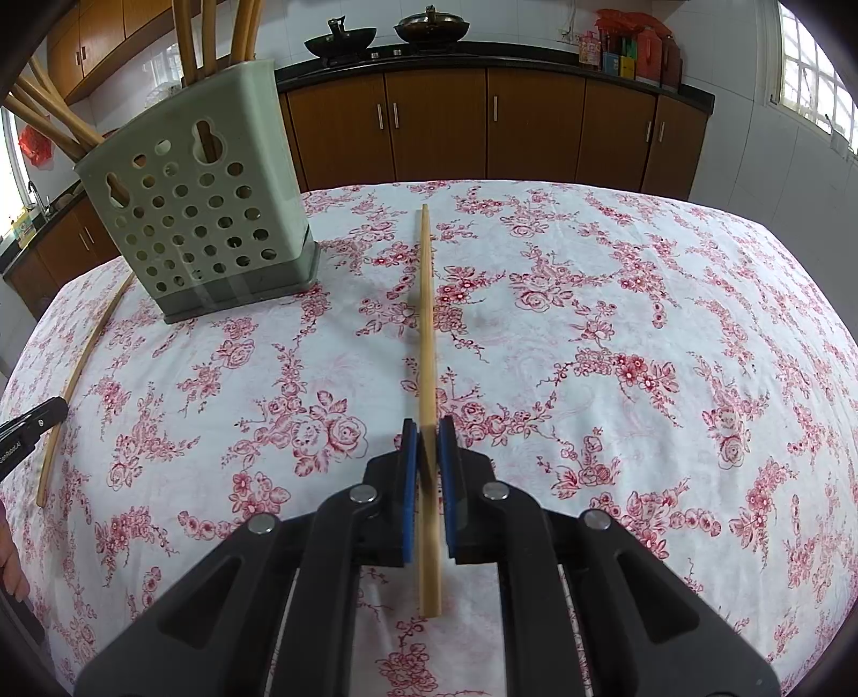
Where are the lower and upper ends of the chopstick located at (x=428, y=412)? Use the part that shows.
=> (x=430, y=617) and (x=426, y=204)
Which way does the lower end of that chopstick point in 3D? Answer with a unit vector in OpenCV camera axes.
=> (0.01, 0.77, -0.63)
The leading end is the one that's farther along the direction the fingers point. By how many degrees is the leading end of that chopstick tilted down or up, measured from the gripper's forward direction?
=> 36° up
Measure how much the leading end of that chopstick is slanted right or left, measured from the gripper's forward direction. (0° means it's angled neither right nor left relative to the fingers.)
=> 1° left
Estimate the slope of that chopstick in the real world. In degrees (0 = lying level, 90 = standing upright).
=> 1°
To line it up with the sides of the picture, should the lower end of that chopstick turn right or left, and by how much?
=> turn it 1° left
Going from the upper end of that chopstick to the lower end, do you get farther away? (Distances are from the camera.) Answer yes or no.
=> no
